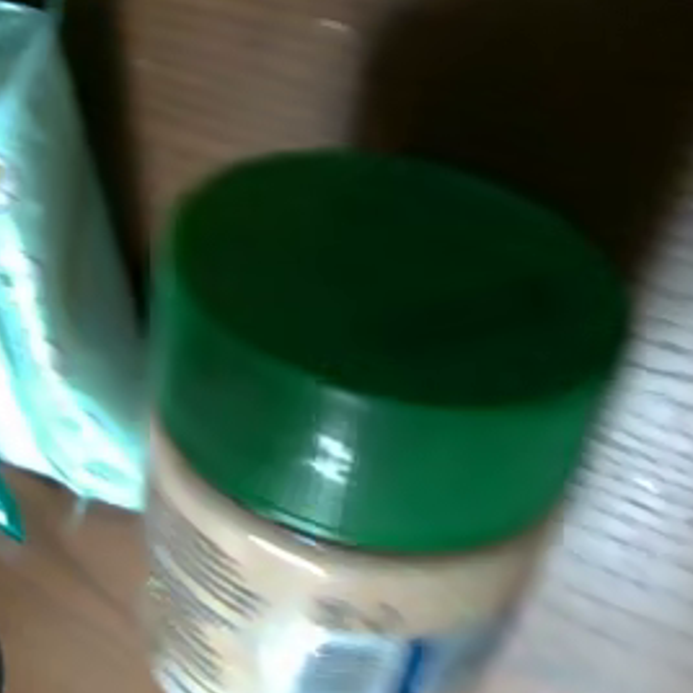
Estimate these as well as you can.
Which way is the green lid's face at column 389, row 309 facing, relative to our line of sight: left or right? Right
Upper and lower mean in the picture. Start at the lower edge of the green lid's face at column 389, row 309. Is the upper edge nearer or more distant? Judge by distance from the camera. More distant
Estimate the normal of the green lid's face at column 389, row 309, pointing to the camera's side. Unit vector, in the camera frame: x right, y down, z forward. (0.11, -0.69, -0.71)
